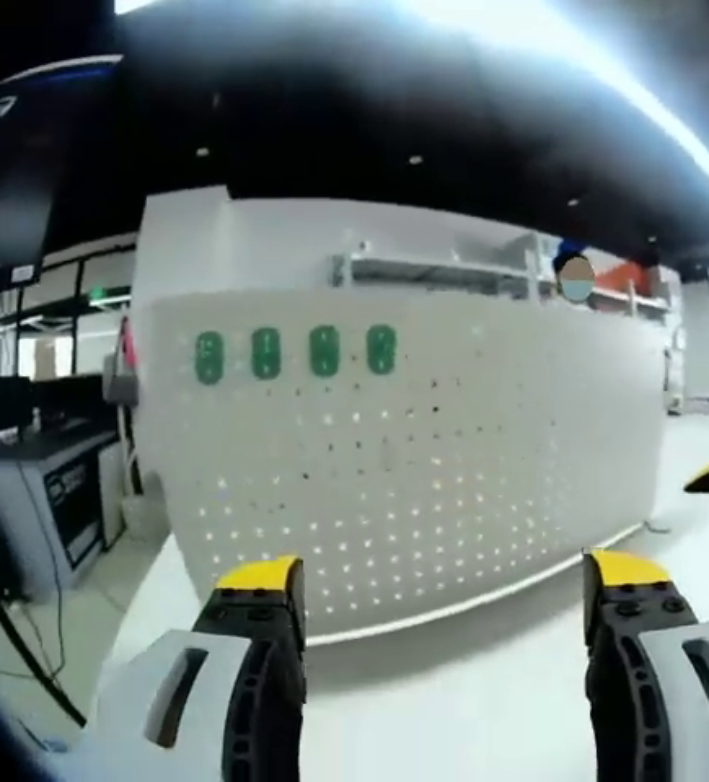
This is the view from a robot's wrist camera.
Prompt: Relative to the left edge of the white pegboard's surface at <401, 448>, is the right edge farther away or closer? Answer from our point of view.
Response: Farther away

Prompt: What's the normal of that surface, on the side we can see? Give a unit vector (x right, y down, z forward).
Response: (0.19, 0.06, -0.98)

